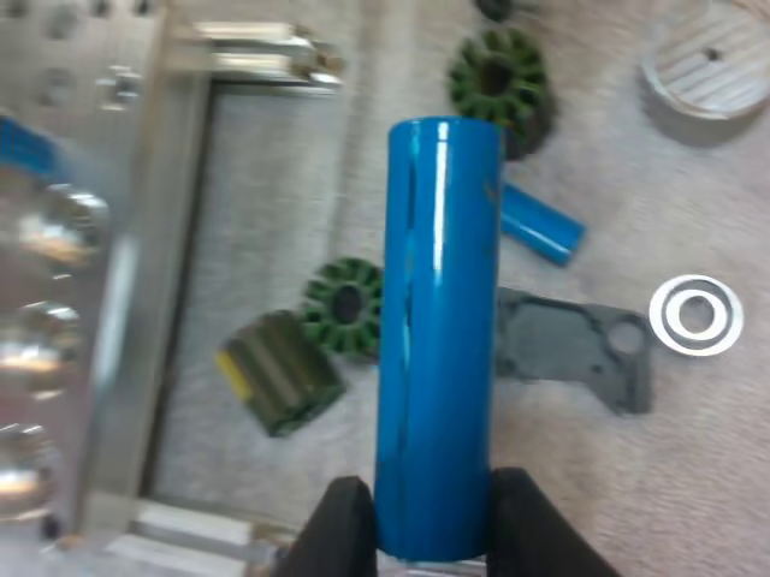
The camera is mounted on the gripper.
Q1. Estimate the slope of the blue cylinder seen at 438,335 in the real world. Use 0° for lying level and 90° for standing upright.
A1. 5°

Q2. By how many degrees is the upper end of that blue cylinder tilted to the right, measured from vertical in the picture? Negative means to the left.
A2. 3

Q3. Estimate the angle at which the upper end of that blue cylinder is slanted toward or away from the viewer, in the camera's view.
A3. away from the viewer by 1°

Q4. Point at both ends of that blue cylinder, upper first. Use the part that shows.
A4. 448,117 and 427,561

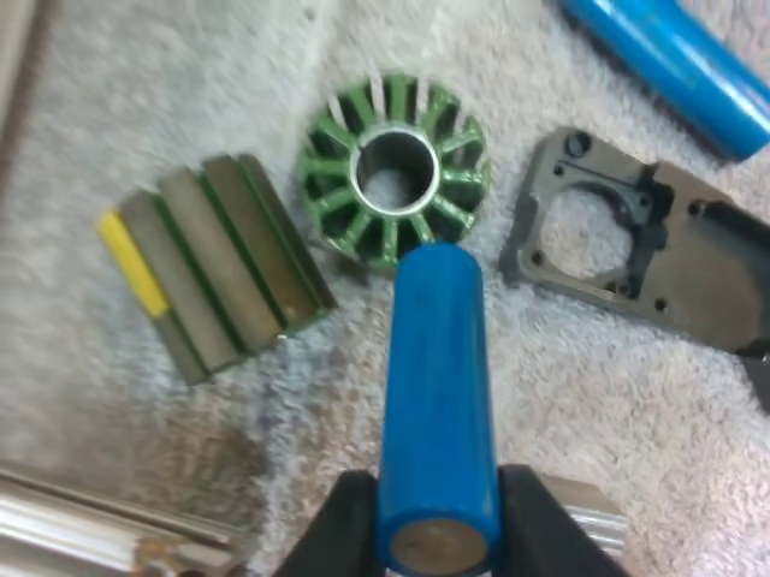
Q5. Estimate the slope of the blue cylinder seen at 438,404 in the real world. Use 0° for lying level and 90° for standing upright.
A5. 48°

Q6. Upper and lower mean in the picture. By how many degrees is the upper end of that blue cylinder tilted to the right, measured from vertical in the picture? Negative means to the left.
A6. 0

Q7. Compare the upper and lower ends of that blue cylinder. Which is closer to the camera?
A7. the lower end

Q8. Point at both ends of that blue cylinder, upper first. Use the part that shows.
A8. 438,244 and 438,576

